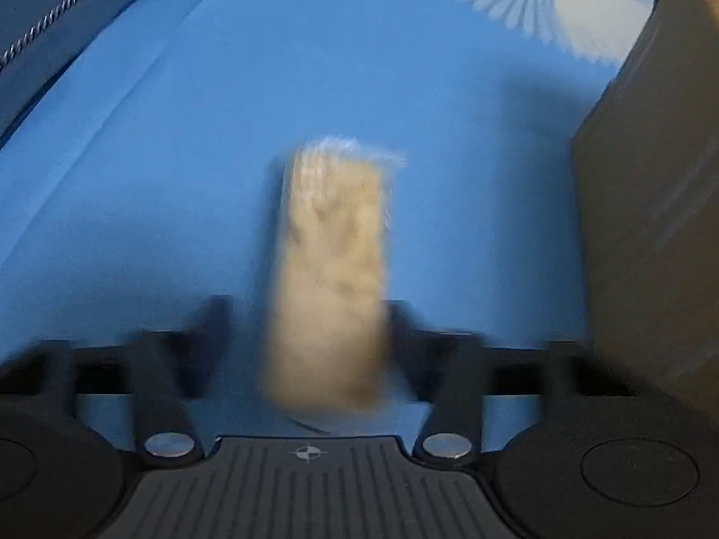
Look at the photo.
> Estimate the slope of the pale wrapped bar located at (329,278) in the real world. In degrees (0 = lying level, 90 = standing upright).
2 degrees
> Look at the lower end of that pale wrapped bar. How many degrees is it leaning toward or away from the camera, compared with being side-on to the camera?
toward by 29 degrees
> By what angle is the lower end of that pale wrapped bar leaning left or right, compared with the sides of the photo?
left by 2 degrees
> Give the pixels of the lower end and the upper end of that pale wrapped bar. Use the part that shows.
(324,415) and (333,141)
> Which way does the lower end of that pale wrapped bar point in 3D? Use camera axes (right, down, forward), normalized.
x=0.01, y=0.89, z=-0.46
